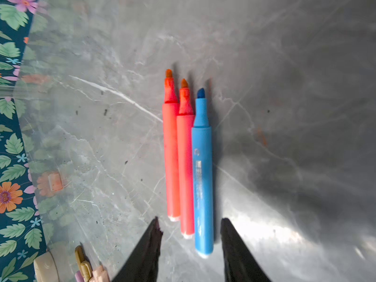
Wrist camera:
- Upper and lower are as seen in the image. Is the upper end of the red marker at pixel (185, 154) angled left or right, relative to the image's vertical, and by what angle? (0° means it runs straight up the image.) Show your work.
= Ends: upper (184, 79); lower (187, 238)
Result: 1 deg left.
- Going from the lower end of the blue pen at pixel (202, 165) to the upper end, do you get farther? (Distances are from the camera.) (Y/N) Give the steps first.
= Ends: upper (201, 88); lower (204, 257)
Axis, lower to upper (right, down, forward): (-0.03, -0.99, -0.14)
Result: N
